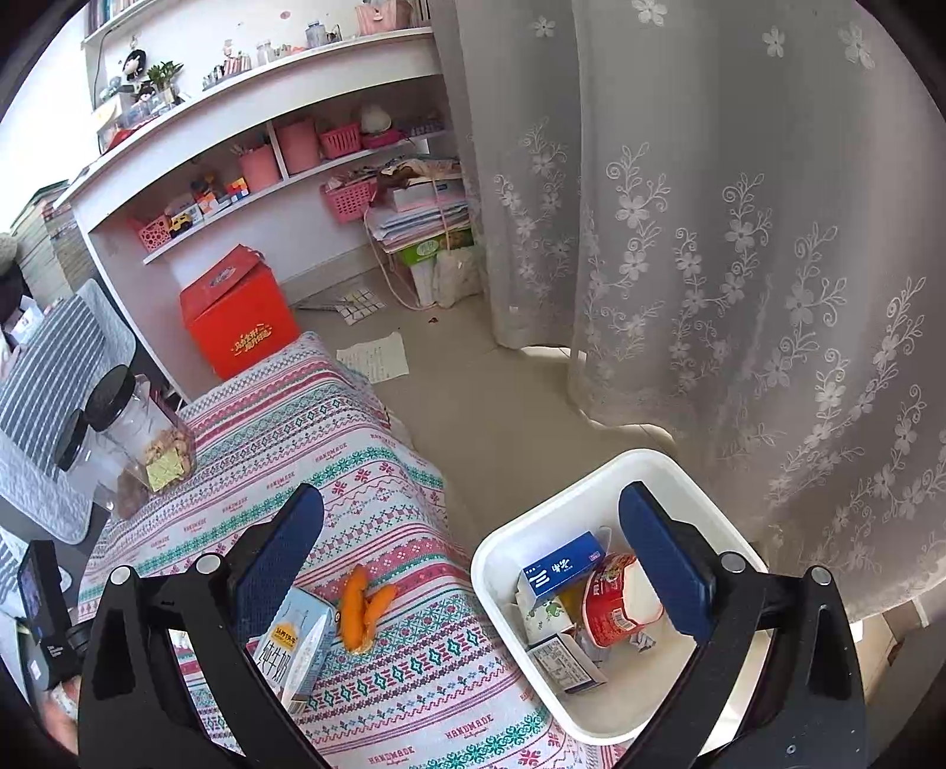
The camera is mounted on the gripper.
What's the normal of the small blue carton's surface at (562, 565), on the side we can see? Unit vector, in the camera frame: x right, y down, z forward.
(-0.01, -0.65, -0.76)
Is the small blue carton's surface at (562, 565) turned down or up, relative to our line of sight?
Up
